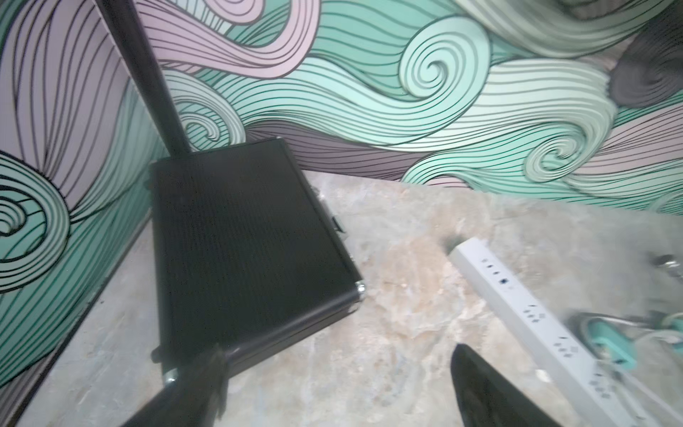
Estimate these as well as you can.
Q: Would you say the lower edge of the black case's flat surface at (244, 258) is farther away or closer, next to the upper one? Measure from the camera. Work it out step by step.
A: Normal (right, down, forward): (0.11, -0.65, -0.76)
Result: Closer
